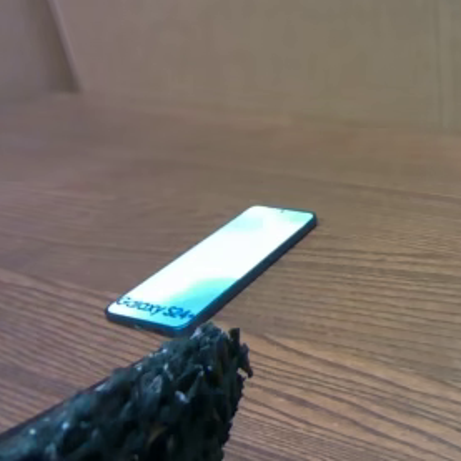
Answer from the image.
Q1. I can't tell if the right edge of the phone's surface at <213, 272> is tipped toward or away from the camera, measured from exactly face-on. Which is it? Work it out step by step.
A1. Normal (right, down, forward): x=-0.25, y=-0.85, z=-0.47
Result: toward

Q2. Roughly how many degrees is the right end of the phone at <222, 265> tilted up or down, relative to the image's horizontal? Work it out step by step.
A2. Ends: right <304, 202>; left <125, 338>
Result: 37° up

